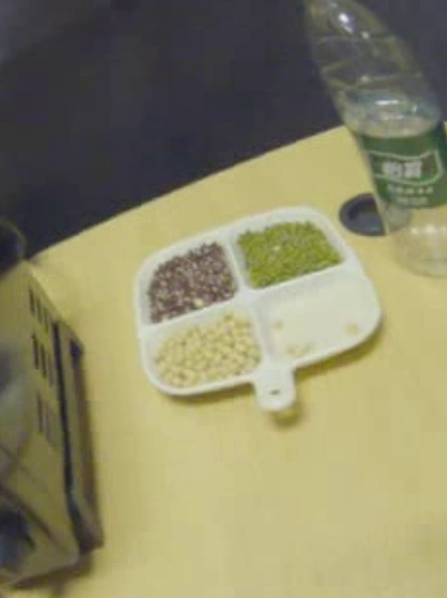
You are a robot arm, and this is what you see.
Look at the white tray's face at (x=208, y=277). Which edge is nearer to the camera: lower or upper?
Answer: Lower
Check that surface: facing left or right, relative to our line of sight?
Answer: Left
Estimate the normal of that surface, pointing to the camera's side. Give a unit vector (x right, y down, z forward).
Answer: [-0.30, -0.68, -0.67]
